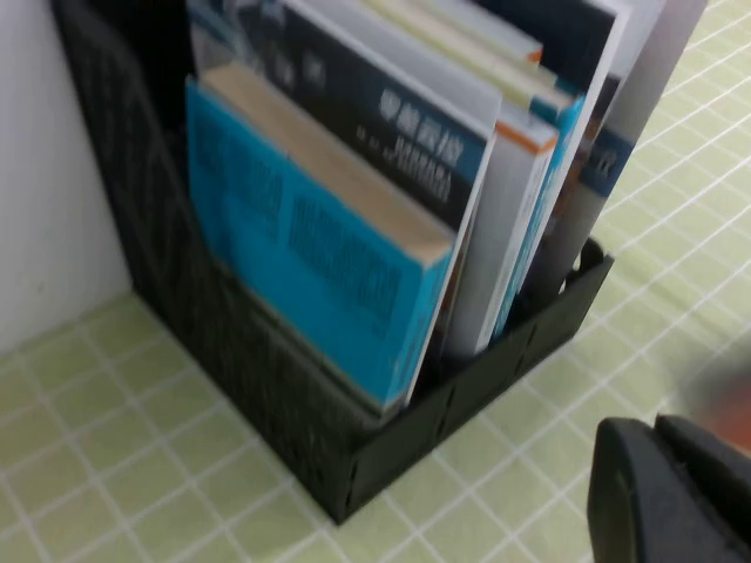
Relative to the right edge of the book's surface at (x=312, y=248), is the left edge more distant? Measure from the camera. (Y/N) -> Y
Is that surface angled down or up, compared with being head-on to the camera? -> Down
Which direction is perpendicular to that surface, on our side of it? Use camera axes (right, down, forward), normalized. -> x=-0.71, y=0.42, z=-0.56
